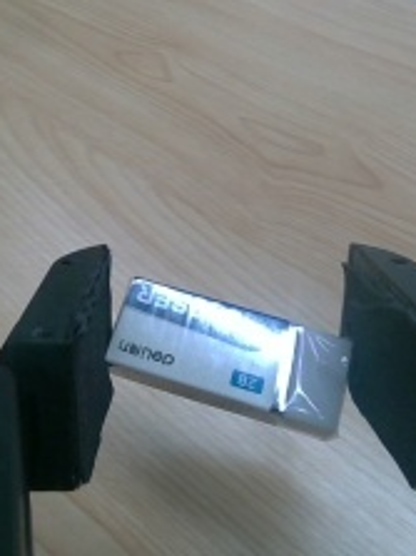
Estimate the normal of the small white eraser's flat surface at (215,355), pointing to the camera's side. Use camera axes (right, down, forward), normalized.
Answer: [-0.03, -0.45, -0.89]
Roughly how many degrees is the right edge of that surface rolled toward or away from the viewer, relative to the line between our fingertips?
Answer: Toward by 5 degrees
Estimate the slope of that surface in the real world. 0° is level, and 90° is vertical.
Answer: 2 degrees
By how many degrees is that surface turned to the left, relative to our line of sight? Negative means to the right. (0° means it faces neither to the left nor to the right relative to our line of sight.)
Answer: 1
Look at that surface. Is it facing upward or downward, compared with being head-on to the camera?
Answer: Up
